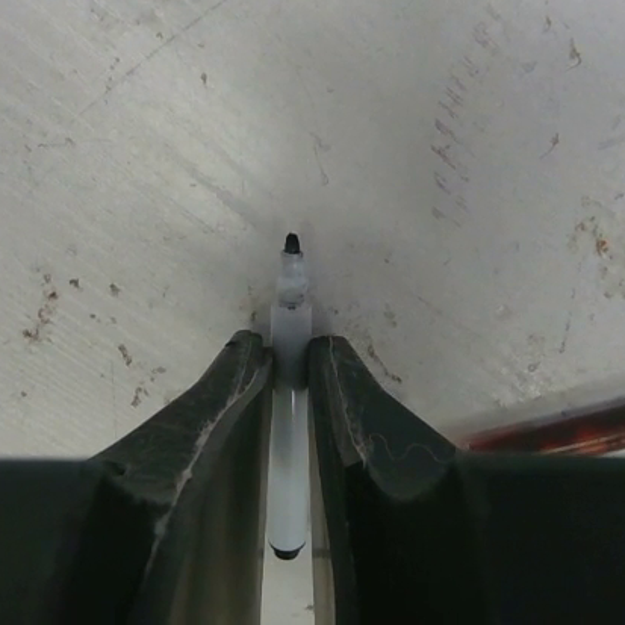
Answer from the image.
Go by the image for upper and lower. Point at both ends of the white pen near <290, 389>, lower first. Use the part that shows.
<286, 559> and <293, 233>
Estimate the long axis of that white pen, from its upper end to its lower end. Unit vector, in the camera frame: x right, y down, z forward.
(-0.03, 0.92, 0.39)
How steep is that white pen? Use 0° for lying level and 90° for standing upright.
4°.
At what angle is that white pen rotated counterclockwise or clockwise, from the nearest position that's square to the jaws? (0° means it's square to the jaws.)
Clockwise by 1°.
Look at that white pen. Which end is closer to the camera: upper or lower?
The upper end.
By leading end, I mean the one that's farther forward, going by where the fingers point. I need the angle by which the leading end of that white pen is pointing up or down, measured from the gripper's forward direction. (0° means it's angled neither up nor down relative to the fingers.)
Up by 58°.
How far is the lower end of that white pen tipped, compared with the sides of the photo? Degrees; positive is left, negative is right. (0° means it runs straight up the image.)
1
